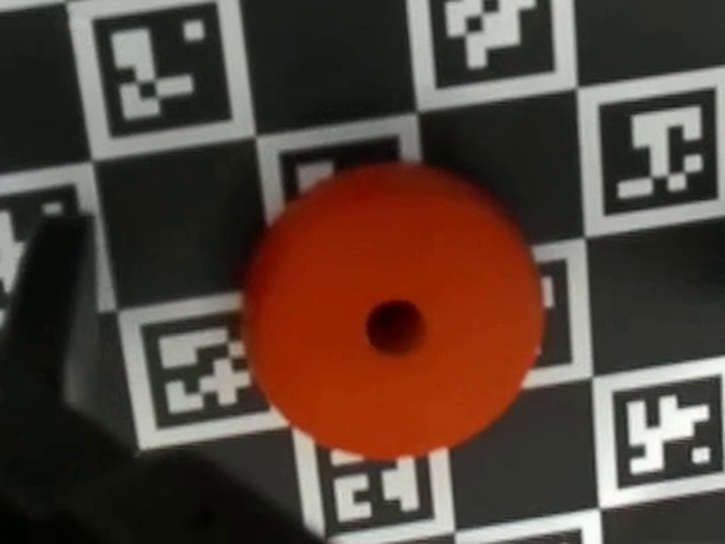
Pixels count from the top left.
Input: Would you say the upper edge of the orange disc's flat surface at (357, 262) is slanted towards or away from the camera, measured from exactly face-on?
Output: Towards the camera
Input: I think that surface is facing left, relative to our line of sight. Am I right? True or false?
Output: False
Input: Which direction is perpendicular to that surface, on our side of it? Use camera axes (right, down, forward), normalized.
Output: x=0.18, y=0.38, z=-0.91
